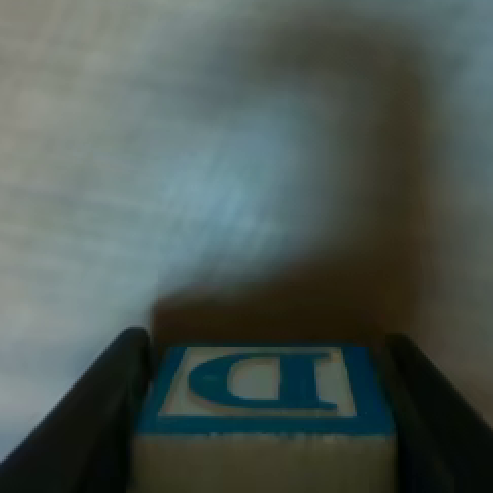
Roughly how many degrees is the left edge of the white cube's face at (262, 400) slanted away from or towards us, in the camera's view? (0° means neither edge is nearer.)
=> 2° away
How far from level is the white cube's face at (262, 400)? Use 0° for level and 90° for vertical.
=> 89°
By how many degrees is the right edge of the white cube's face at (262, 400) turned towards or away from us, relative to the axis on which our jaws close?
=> 1° towards
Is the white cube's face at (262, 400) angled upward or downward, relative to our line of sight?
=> Up
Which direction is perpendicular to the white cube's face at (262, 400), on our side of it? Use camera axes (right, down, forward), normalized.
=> (-0.01, -0.98, -0.20)
